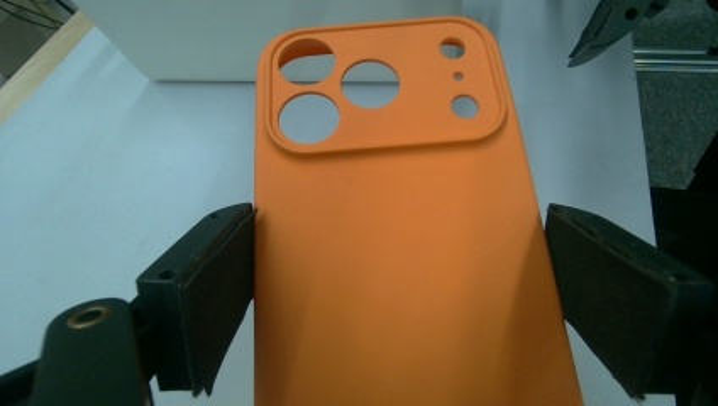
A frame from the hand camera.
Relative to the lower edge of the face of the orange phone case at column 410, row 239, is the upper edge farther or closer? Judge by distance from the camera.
farther
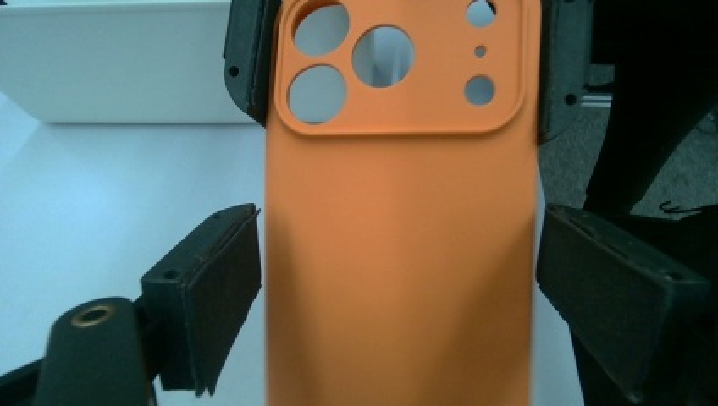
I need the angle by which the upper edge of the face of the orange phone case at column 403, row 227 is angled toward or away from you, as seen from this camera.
toward by 6 degrees
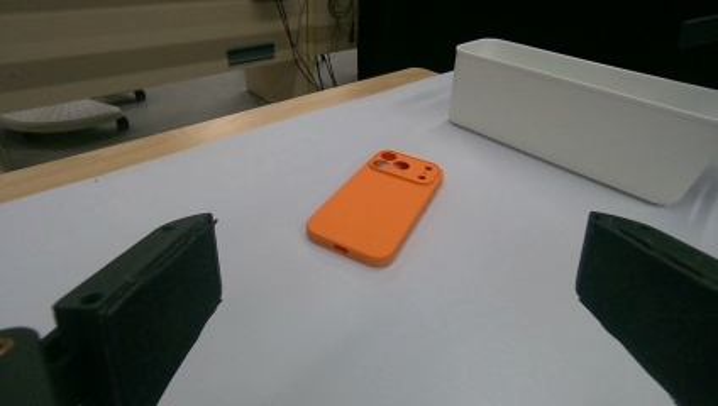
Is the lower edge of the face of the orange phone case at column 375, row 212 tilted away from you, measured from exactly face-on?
no
